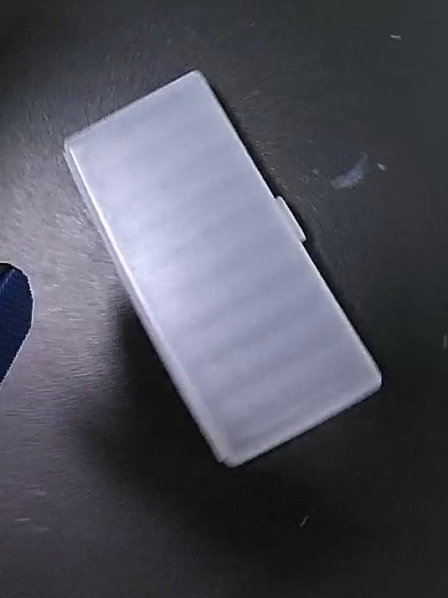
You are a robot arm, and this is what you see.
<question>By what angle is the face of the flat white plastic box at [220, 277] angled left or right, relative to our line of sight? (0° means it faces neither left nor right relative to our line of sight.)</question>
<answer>6° left.</answer>
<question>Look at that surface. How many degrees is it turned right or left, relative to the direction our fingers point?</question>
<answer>5° left.</answer>
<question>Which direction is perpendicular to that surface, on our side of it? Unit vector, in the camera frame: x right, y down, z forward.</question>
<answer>x=-0.11, y=-0.03, z=-0.99</answer>
